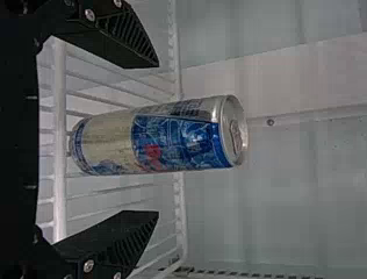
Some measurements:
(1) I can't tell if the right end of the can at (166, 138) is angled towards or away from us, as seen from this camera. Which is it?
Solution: Towards us.
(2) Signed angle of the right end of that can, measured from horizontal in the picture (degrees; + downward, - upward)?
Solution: -7
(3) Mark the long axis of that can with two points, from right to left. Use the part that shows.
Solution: (246, 128) and (70, 151)
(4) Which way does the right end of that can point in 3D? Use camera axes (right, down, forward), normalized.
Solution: (0.85, -0.11, -0.51)
